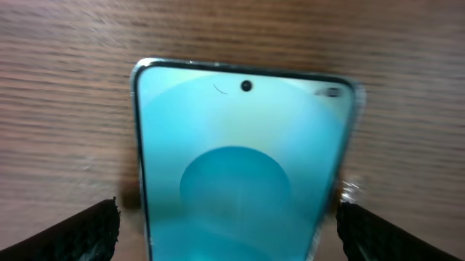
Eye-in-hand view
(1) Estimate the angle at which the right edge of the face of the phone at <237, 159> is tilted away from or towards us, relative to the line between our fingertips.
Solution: 0 degrees
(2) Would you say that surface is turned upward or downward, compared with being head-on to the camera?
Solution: Down
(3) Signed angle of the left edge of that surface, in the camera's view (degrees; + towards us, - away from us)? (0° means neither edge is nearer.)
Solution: 1
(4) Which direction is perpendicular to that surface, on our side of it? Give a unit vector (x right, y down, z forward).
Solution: x=0.00, y=0.38, z=-0.92
